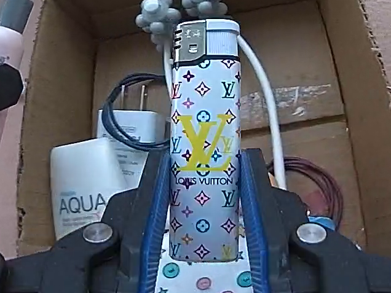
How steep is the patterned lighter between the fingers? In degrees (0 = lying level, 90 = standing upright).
10°
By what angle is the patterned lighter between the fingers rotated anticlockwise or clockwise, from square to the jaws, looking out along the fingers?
clockwise by 1°
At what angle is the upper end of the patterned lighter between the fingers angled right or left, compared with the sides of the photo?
right by 1°
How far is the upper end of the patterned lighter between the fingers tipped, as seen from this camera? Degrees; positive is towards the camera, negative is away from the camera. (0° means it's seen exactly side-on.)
-4
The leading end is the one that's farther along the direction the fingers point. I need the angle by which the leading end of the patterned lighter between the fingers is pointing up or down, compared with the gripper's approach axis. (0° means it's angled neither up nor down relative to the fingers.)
up by 60°
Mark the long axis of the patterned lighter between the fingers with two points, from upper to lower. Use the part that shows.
[206, 18] and [201, 261]
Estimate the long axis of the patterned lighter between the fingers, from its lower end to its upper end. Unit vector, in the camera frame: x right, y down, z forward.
(0.02, -1.00, 0.05)
